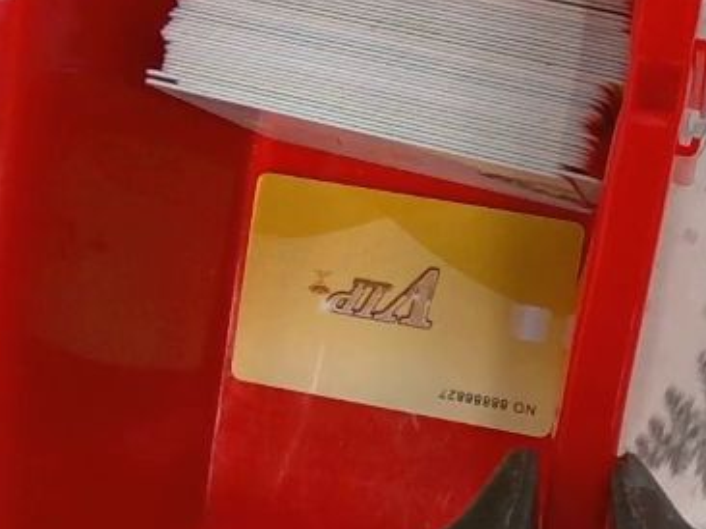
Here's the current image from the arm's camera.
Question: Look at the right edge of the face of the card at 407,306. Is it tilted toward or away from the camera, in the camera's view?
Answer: Toward.

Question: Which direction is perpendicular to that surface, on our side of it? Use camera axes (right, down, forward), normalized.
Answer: (-0.34, -0.03, -0.94)

